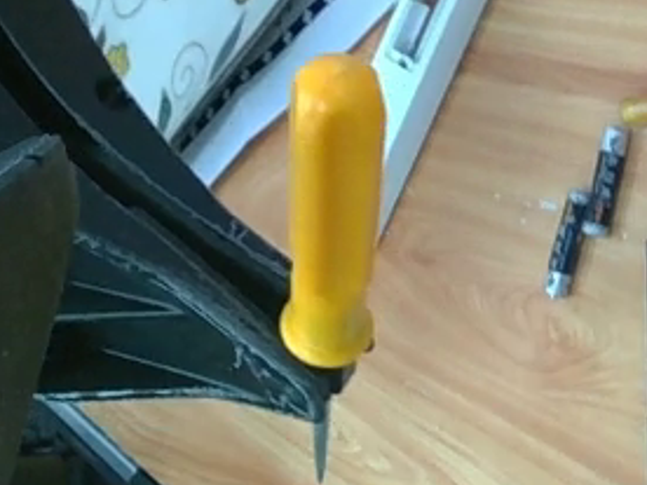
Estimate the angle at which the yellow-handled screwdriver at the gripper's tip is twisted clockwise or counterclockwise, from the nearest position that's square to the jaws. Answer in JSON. {"direction": "CW", "degrees": 4}
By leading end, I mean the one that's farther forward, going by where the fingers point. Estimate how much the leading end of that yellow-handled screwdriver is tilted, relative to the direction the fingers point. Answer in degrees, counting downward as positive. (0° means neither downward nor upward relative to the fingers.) -74
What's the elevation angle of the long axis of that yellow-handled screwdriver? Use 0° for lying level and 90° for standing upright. 33 degrees
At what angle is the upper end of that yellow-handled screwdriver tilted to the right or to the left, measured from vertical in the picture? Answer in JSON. {"direction": "right", "degrees": 2}
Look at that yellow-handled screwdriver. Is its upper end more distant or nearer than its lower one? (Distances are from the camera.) nearer
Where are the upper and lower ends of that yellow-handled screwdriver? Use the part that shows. (339, 55) and (327, 368)
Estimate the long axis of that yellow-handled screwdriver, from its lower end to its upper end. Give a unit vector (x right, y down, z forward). x=0.02, y=-0.70, z=-0.71
